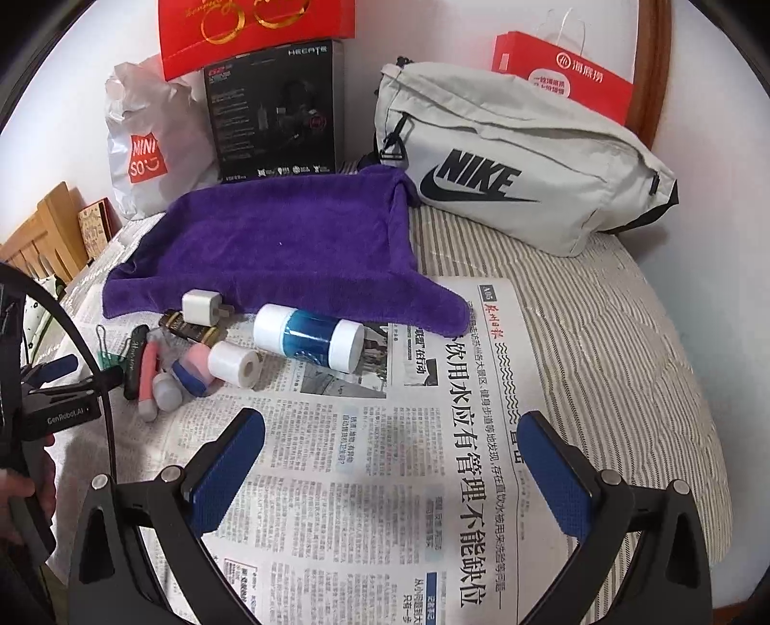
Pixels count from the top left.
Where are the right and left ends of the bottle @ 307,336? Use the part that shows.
361,351 and 254,321

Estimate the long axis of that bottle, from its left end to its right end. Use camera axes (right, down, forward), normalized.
(0.96, 0.23, -0.15)

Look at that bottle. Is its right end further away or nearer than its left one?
Nearer

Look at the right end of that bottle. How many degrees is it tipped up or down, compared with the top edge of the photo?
16° down

